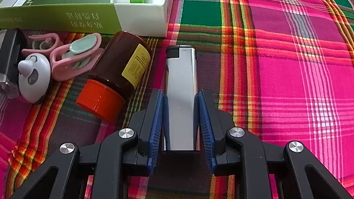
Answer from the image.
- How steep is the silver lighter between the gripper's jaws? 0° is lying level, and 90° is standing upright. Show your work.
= Ends: upper (x=181, y=45); lower (x=179, y=152)
Axis, lower to upper (right, down, forward): (0.02, -0.93, 0.37)
Up: (-0.02, -0.39, -0.92)
Result: 1°
